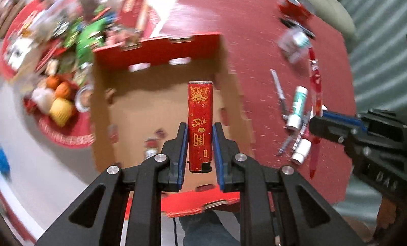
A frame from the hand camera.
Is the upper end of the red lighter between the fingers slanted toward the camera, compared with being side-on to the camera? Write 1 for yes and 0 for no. 1
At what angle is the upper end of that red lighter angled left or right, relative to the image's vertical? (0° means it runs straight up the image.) 2° left
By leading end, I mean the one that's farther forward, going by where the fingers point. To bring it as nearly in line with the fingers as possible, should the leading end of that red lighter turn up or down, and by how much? turn it 75° down
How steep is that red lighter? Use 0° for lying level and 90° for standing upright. 19°
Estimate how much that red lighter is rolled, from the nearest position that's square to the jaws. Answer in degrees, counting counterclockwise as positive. 2
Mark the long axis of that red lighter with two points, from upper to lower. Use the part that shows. (199,81) and (202,173)
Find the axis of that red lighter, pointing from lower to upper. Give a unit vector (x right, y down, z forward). x=-0.03, y=-0.97, z=-0.23
